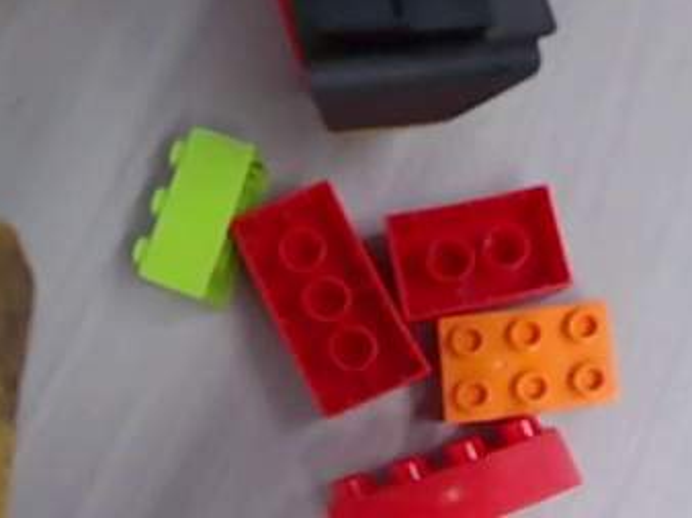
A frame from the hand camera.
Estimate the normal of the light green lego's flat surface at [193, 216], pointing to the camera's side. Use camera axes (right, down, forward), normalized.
[-0.03, -0.16, -0.99]
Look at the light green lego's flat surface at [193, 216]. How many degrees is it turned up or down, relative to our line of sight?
13° up
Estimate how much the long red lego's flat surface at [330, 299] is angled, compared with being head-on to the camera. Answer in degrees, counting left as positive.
7
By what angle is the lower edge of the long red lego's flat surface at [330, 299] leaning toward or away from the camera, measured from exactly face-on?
6° toward
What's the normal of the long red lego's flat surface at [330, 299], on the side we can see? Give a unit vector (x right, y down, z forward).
[-0.10, -0.16, -0.98]
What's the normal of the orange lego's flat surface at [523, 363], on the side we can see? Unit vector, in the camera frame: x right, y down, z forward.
[-0.07, -0.13, -0.99]
